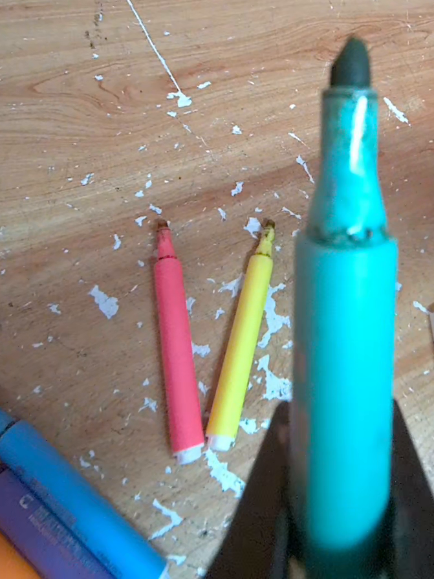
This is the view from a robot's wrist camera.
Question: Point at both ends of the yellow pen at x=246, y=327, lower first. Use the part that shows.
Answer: x=216, y=451 and x=271, y=220

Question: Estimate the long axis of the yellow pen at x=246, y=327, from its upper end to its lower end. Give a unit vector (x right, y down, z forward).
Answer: [-0.25, 0.94, -0.25]

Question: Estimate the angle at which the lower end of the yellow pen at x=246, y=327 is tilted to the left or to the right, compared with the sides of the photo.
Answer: 13° left.

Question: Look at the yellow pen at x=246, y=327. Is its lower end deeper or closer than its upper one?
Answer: Closer.

